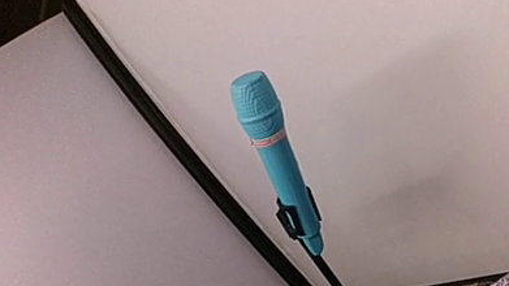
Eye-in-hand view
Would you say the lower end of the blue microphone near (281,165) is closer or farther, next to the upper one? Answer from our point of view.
farther
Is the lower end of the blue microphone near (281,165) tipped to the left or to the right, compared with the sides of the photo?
to the right
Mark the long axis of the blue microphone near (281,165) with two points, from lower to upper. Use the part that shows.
(318,255) and (246,73)
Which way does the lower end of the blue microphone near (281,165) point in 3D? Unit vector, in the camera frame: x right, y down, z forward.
x=0.35, y=0.83, z=0.42
